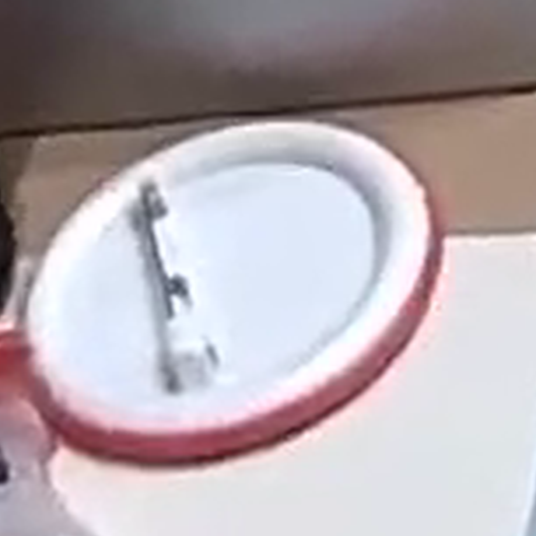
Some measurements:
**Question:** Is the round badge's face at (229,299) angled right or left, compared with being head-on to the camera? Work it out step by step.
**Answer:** Normal (right, down, forward): [-0.30, -0.69, -0.66]
Result: left

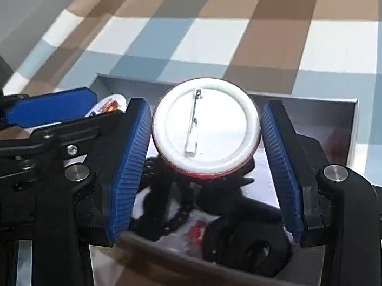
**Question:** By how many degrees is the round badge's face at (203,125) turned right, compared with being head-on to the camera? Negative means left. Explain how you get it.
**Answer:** Normal (right, down, forward): [-0.13, -0.29, -0.95]
Result: -6

